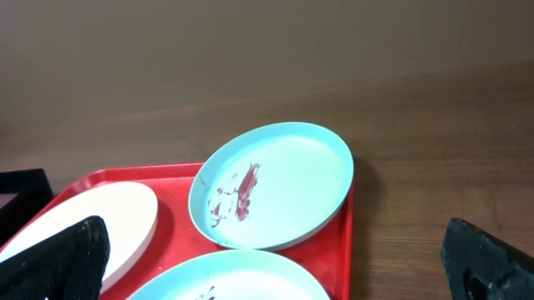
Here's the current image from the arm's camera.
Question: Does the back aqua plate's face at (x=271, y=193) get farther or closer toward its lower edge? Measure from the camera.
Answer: Closer

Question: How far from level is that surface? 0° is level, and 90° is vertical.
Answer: 8°

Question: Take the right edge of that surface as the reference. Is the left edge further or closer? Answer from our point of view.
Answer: Further

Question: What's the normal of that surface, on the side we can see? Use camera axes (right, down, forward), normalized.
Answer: [-0.27, -0.73, -0.62]

